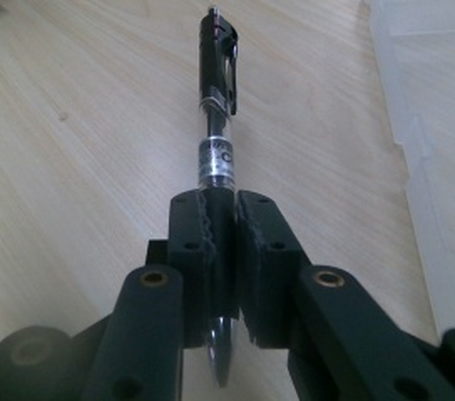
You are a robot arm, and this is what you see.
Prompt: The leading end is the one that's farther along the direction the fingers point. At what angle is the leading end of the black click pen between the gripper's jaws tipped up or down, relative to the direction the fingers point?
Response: 48° up.

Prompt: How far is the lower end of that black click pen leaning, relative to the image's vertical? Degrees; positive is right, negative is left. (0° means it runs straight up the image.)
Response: 1

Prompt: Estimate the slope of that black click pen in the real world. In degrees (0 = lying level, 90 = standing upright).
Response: 6°.

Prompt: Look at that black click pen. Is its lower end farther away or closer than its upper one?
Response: Closer.

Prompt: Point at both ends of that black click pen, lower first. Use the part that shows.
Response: column 224, row 385 and column 216, row 7

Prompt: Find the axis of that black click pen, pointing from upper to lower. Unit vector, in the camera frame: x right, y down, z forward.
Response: x=0.03, y=0.91, z=-0.41

